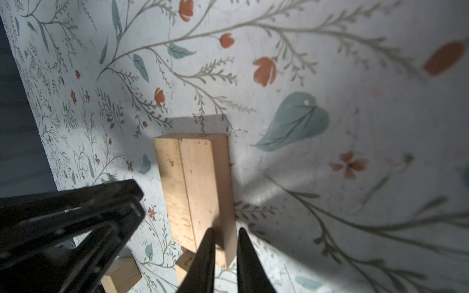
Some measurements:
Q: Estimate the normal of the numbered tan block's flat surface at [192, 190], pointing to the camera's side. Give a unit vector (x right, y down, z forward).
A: x=-0.49, y=0.26, z=-0.83
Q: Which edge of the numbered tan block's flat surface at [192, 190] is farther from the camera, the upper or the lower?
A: the lower edge
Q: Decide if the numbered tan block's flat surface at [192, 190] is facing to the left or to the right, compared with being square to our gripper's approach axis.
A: to the left
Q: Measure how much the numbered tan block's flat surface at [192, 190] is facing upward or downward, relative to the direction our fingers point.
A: upward by 10 deg
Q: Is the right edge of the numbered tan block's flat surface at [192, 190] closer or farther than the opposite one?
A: closer
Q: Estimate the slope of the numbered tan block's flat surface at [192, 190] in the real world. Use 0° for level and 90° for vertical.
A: 1 deg
